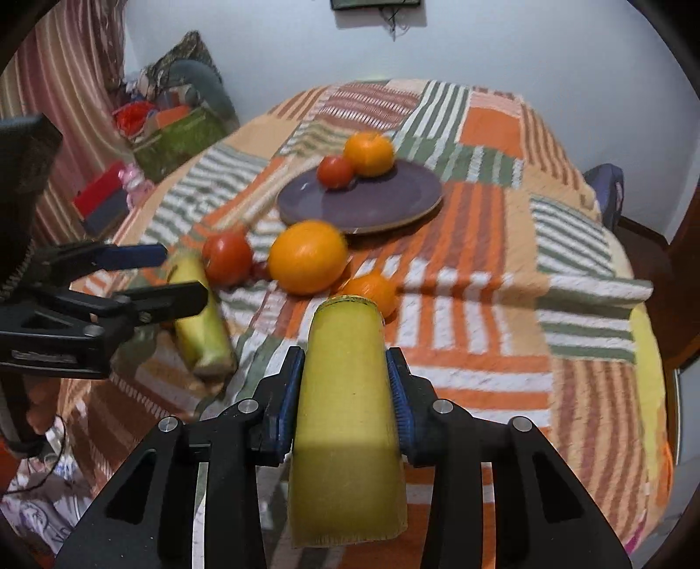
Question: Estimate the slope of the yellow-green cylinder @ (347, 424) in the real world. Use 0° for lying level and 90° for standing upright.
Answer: 12°

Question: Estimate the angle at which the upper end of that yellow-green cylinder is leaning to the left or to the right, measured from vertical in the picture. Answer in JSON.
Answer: {"direction": "none", "degrees": 0}

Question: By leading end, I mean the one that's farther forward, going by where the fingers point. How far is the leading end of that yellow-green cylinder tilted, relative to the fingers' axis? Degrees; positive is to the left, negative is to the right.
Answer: -1

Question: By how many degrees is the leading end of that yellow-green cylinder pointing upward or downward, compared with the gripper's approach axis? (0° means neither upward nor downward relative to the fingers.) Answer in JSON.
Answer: {"direction": "up", "degrees": 22}

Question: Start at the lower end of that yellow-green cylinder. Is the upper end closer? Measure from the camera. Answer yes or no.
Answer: no

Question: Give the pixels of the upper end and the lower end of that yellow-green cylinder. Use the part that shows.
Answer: (347, 296) and (346, 548)

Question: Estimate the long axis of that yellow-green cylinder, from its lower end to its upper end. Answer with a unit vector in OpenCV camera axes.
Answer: (-0.01, -0.58, 0.81)

